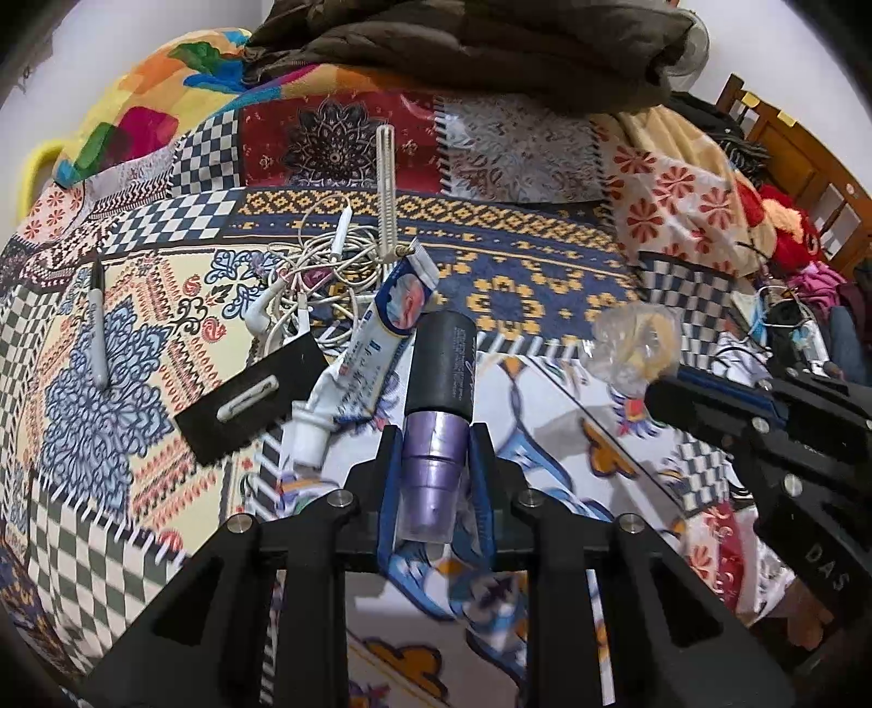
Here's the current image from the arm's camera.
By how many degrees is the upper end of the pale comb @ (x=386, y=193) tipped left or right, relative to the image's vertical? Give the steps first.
Ends: upper (x=384, y=123); lower (x=389, y=262)
Result: 2° left

